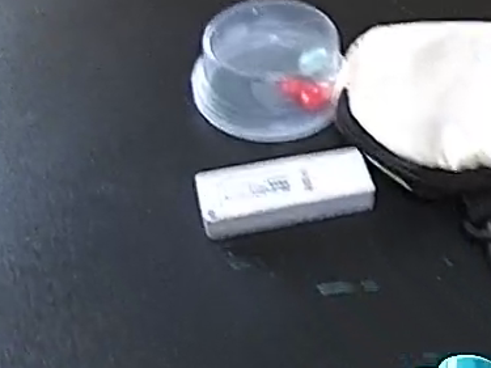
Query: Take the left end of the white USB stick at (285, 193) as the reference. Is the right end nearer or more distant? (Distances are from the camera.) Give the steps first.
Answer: Ends: right (371, 174); left (200, 212)
Axis, left to right (right, down, forward): (0.97, -0.20, 0.10)
Result: More distant.
